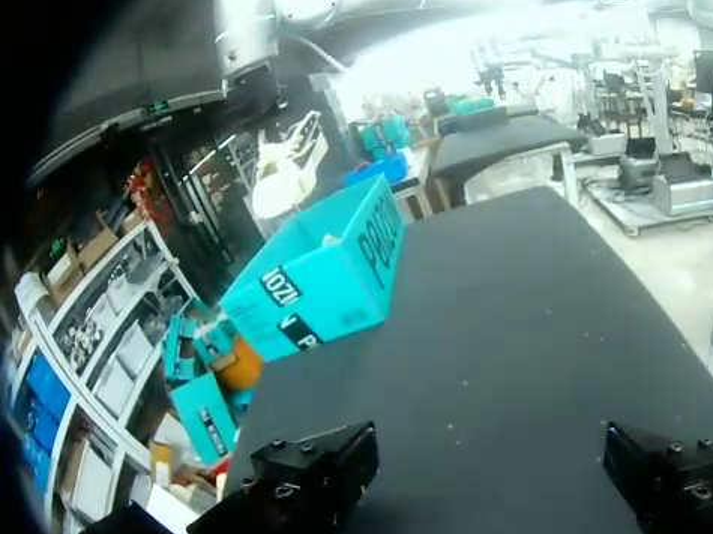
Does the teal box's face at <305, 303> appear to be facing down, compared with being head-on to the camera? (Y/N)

Y

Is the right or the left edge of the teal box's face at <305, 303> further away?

Left

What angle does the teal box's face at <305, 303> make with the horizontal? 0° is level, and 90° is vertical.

90°

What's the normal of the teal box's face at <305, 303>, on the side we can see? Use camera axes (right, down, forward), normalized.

(-0.18, 0.50, -0.85)

